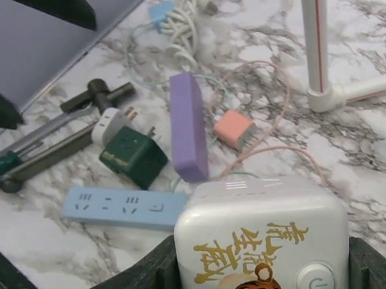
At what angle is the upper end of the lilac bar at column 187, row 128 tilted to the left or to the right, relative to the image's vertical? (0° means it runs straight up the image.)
4° left

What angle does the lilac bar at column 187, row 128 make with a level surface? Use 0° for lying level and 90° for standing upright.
1°

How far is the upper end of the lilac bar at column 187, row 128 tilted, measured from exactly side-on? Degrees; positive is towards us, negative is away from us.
-37

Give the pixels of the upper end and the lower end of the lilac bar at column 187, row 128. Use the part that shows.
column 183, row 72 and column 191, row 182

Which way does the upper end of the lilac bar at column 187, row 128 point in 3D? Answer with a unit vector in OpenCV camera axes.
(-0.05, -0.83, 0.55)

